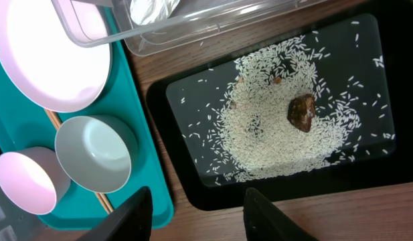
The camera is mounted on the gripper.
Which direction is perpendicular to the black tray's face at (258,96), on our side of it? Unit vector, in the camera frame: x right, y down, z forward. x=-0.19, y=0.33, z=-0.93
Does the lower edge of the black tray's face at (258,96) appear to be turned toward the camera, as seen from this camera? No.
